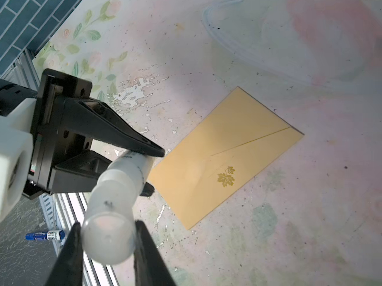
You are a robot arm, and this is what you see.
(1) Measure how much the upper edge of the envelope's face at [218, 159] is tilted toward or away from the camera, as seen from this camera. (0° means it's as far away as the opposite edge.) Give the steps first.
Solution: Normal (right, down, forward): (-0.14, -0.09, -0.99)
Result: 2 deg away
